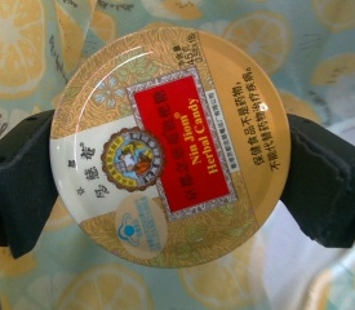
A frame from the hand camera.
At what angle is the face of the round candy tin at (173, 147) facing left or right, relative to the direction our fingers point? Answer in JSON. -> {"direction": "none", "degrees": 0}
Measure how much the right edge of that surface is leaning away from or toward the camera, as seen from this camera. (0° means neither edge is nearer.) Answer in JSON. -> {"direction": "away", "degrees": 6}
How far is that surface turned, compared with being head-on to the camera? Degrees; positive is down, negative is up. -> 0
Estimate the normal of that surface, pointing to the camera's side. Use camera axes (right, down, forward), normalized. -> x=0.12, y=0.02, z=-0.99
